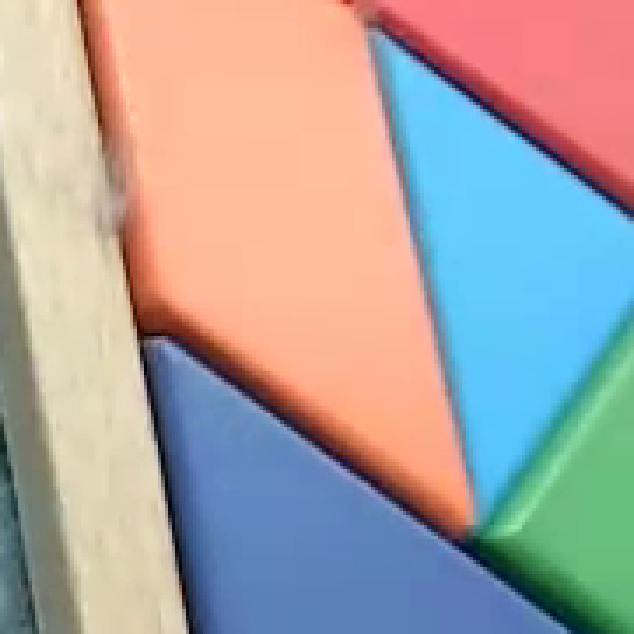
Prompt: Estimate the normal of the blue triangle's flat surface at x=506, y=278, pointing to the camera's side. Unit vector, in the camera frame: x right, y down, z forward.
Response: (0.47, -0.35, -0.81)

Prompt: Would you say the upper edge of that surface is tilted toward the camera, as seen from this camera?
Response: No.

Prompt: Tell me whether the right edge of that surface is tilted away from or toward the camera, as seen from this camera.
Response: Away.

